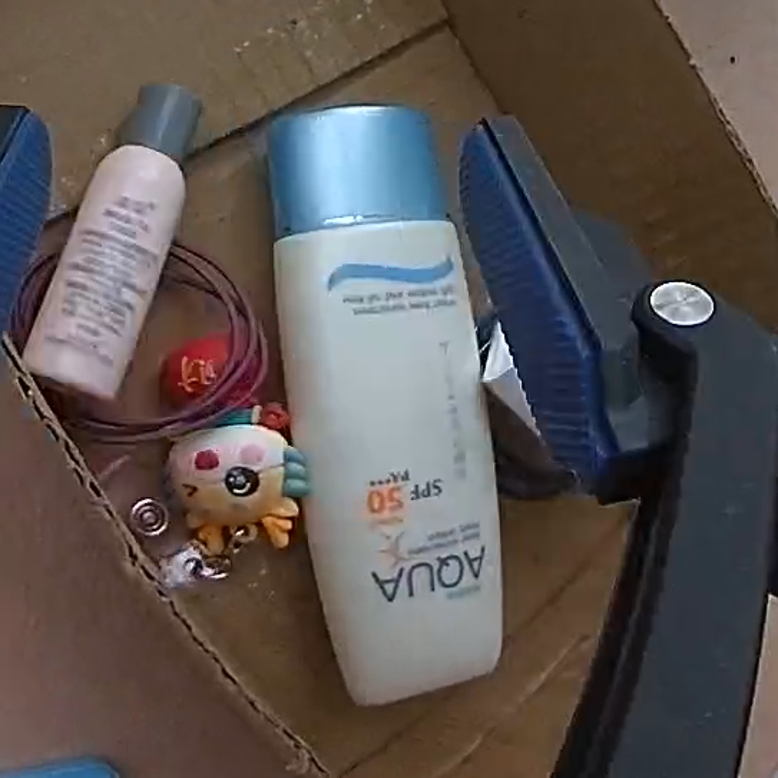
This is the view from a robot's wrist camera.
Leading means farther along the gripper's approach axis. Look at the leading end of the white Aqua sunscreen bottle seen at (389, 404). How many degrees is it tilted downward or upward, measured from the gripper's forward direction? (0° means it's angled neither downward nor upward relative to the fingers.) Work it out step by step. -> Ends: upper (343, 102); lower (428, 698)
Axis, lower to upper (right, down, forward): [-0.15, -0.99, -0.02]
Fingers: [-0.14, -0.74, 0.66]
Result: 42° up
